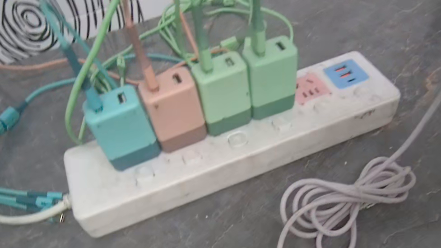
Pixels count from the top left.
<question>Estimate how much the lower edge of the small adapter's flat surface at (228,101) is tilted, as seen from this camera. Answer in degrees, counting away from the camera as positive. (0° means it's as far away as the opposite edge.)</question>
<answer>29</answer>
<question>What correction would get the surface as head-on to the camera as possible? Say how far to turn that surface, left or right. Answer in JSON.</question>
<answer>{"turn": "left", "degrees": 23}</answer>
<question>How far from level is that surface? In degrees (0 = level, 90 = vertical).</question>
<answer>88°</answer>
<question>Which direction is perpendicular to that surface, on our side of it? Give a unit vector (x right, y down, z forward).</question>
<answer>(0.33, 0.50, -0.80)</answer>
